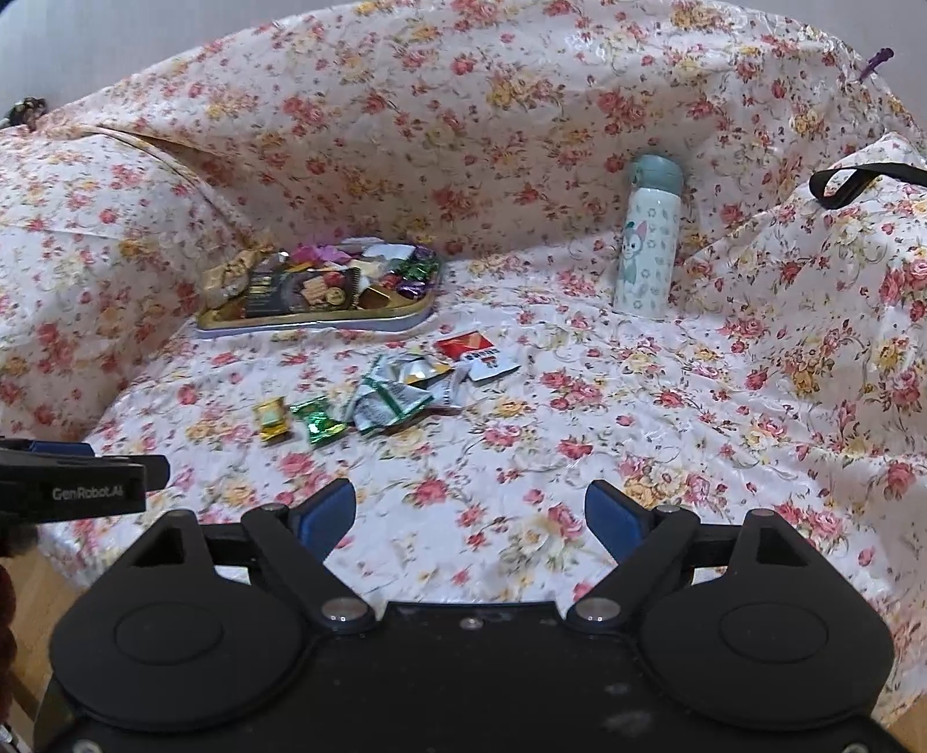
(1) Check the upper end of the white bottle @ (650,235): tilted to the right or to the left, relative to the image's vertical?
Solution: To the right.
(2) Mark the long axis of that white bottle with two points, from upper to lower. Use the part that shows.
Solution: (660,154) and (637,316)
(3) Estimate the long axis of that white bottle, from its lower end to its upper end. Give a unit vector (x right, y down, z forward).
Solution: (0.11, -0.94, -0.31)
